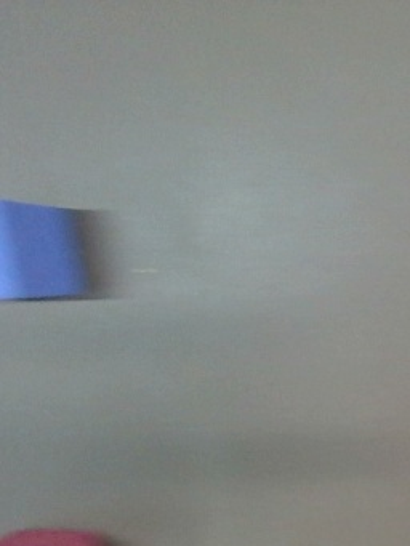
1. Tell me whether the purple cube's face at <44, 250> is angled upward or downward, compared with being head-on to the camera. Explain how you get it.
Normal (right, down, forward): [0.88, -0.08, -0.46]
Result: Upward
